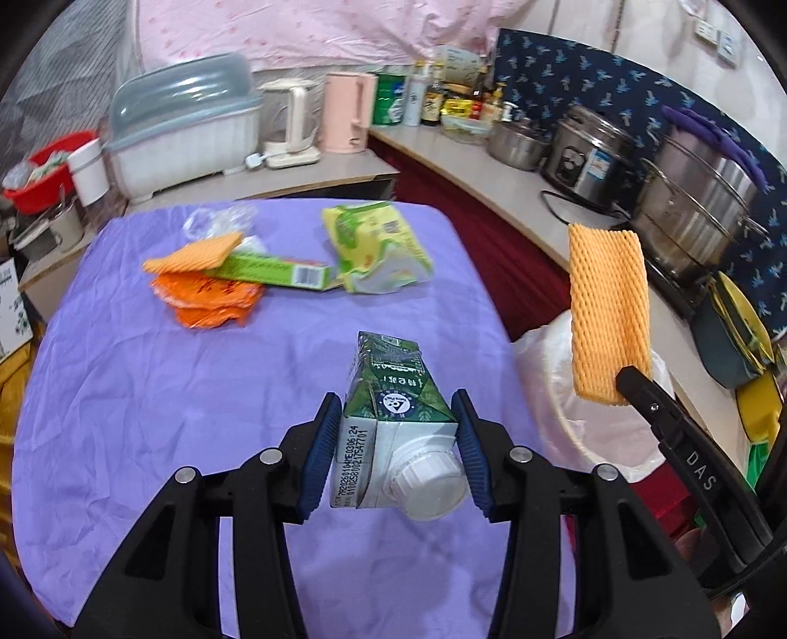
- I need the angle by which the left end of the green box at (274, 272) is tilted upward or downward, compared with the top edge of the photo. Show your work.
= Ends: left (206, 263); right (343, 282)
Result: upward by 8°
